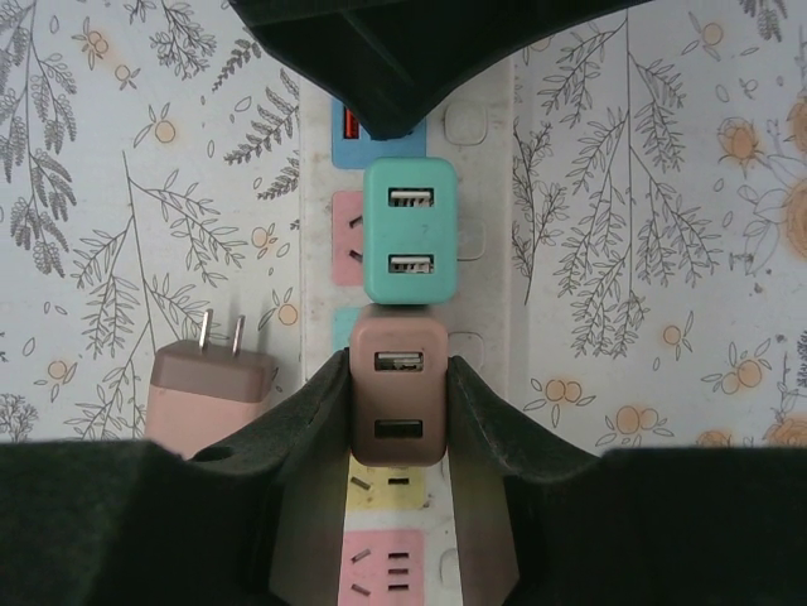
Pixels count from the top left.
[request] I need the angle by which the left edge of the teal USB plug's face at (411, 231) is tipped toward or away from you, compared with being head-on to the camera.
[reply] toward by 5 deg
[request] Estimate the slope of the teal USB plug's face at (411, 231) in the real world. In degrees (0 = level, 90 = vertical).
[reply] 2 deg
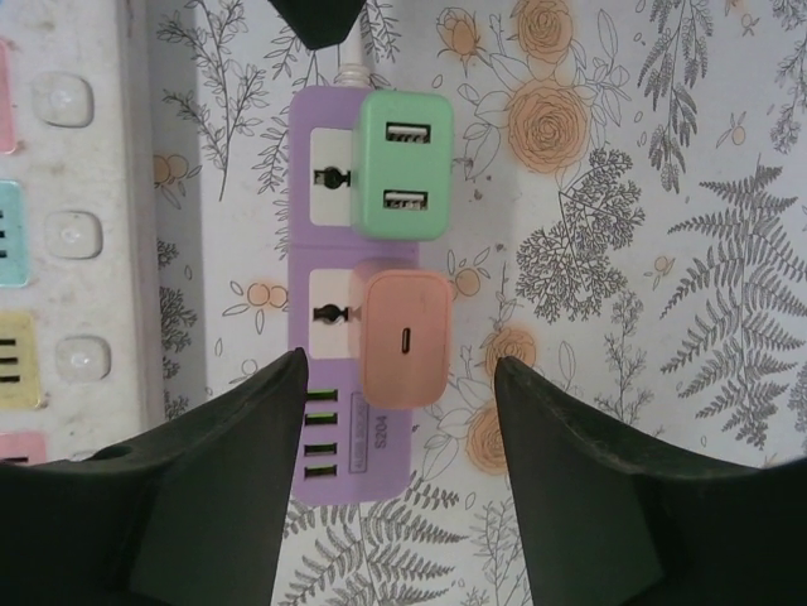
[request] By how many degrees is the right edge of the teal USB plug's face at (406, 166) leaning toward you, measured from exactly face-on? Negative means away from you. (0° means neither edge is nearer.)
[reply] -13
